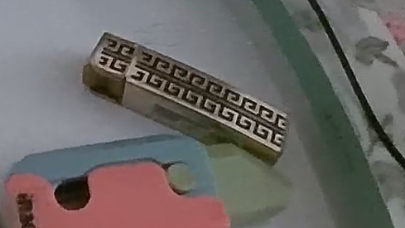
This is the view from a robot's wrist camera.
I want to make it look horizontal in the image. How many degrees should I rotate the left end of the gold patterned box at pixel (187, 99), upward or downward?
Turn it 24° downward.
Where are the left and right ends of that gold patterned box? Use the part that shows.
(86, 58) and (284, 146)
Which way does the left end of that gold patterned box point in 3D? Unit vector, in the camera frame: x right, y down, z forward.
(-0.92, -0.38, -0.02)
